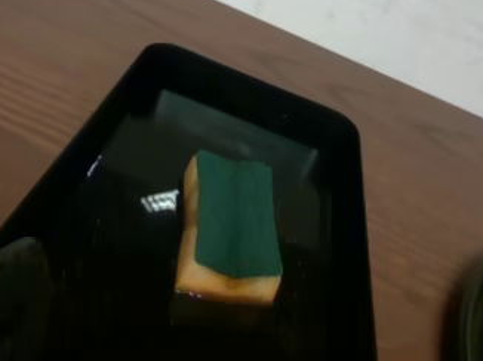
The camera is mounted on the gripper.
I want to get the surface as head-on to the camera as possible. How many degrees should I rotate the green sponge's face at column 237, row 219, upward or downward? turn it 42 degrees down
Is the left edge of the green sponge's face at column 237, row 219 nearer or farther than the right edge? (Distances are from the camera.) nearer
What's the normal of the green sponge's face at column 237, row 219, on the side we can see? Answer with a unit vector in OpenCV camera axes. x=0.32, y=-0.68, z=-0.66
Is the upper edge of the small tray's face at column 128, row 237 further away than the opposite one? yes
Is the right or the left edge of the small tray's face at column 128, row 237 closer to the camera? left
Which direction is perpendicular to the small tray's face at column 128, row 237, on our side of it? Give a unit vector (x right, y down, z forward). x=0.32, y=-0.68, z=-0.66
